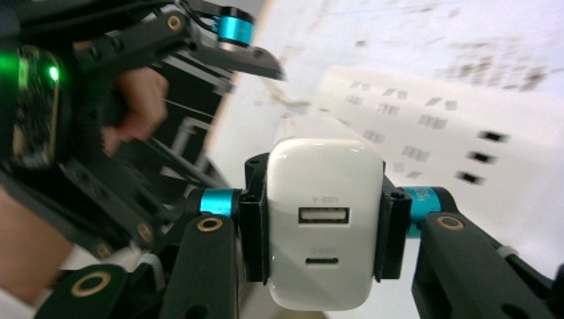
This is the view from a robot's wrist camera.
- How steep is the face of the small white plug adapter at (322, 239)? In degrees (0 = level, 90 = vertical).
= 58°
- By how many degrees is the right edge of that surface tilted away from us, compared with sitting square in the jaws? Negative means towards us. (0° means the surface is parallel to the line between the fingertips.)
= -2
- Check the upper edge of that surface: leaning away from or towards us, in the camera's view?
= towards
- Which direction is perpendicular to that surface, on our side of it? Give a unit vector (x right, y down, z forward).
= [-0.04, 0.22, -0.98]
